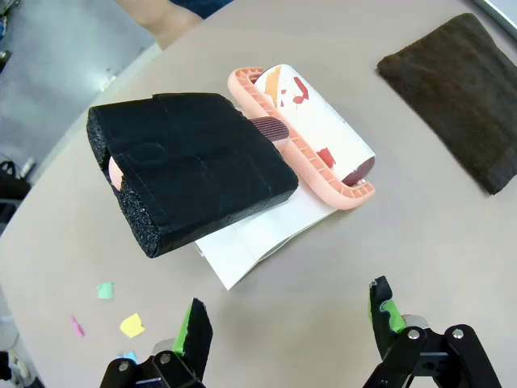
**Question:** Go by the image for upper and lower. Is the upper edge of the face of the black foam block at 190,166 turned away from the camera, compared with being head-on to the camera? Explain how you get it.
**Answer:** Normal (right, down, forward): (0.46, -0.55, -0.69)
Result: yes

